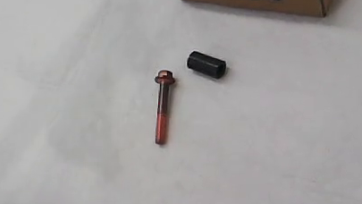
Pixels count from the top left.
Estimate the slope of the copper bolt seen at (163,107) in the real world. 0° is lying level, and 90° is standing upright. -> 3 degrees
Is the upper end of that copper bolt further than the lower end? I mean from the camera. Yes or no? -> yes
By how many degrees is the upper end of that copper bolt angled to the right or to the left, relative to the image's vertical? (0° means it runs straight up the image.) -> 4 degrees to the right
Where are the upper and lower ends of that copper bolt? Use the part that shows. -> (165,70) and (160,144)
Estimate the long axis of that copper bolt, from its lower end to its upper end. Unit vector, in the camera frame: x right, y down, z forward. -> [0.05, -0.93, 0.37]
